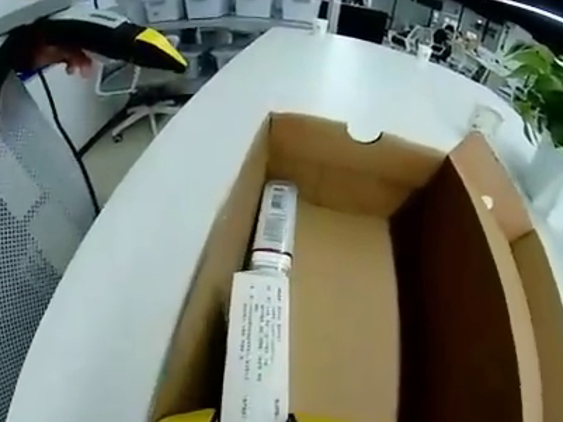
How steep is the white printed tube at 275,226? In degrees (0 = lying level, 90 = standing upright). 2 degrees
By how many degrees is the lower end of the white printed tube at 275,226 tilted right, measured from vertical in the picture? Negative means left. -7
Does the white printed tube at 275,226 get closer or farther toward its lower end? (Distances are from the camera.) closer
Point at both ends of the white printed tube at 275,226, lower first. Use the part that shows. 270,272 and 281,180
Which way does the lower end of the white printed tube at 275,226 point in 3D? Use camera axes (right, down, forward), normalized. [-0.08, 0.70, -0.71]
